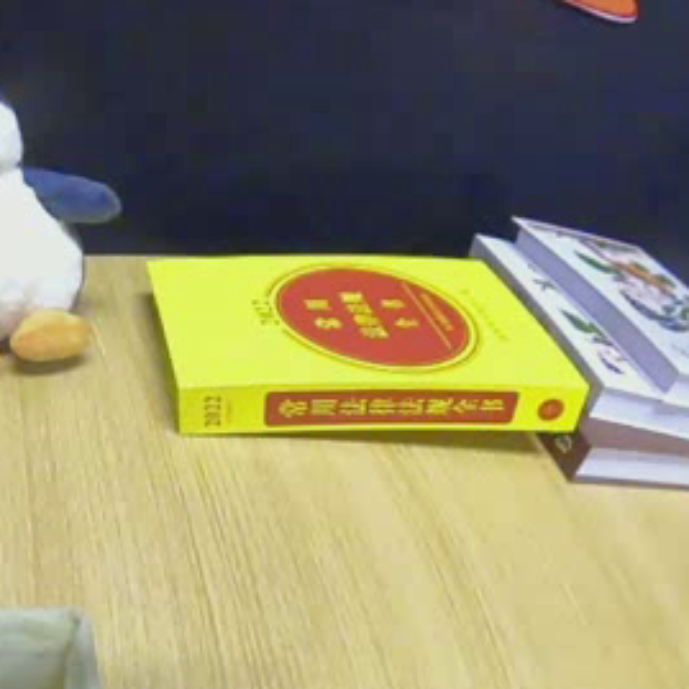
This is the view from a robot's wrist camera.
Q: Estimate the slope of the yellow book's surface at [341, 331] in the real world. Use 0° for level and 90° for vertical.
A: 8°
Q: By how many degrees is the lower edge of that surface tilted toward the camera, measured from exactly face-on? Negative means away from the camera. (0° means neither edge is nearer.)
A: 57
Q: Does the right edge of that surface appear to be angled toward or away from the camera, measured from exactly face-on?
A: away
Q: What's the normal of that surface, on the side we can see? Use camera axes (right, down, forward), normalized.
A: x=0.11, y=-0.82, z=-0.56
